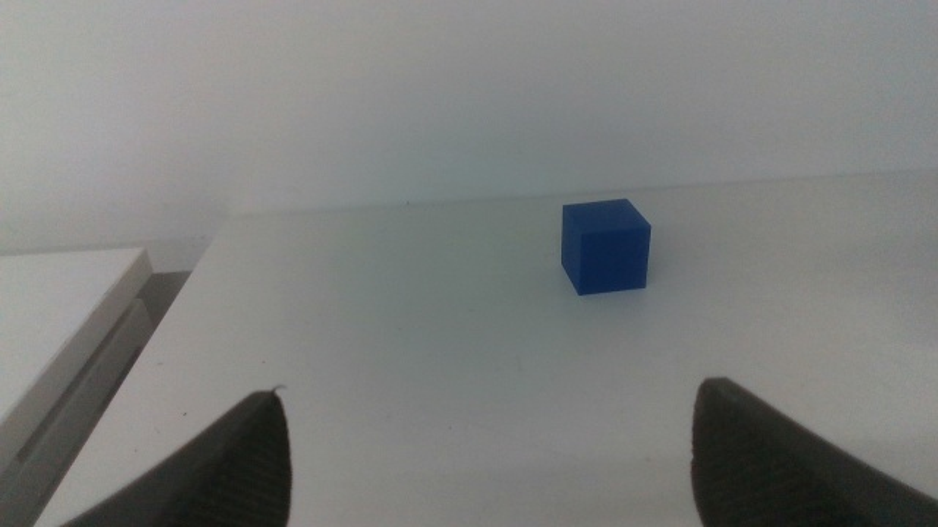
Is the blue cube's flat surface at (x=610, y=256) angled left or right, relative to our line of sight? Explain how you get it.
Normal (right, down, forward): (0.14, 0.53, -0.84)
Result: Right
